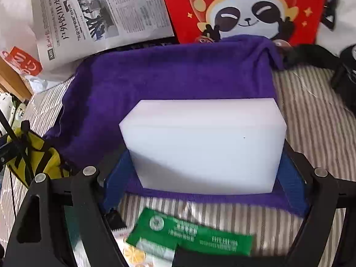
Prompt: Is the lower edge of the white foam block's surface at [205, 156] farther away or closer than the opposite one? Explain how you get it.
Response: Normal (right, down, forward): (-0.22, 0.47, -0.85)
Result: Farther away.

